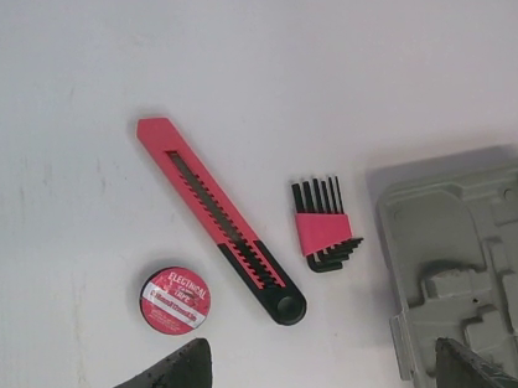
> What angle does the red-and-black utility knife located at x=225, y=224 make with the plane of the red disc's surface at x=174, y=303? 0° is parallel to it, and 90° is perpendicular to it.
3°.
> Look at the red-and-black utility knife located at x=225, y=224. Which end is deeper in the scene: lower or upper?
The upper end.
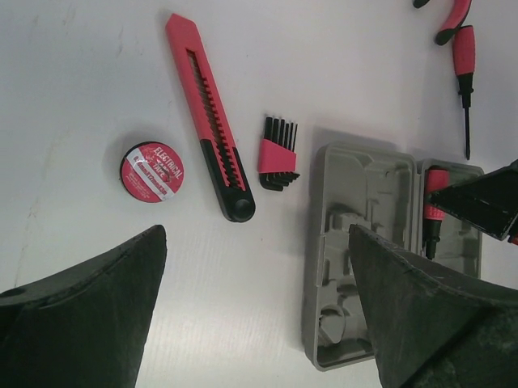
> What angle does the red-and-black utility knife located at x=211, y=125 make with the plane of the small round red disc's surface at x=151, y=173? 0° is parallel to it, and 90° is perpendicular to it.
4°.
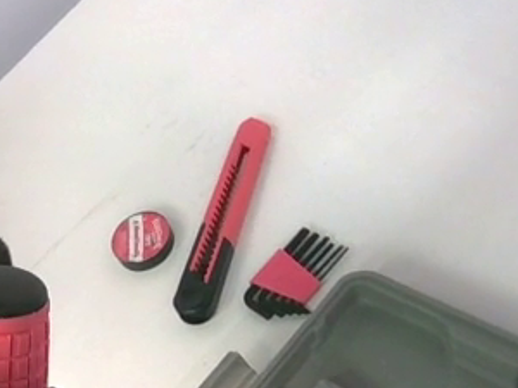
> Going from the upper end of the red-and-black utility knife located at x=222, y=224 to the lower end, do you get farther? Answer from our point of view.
No.
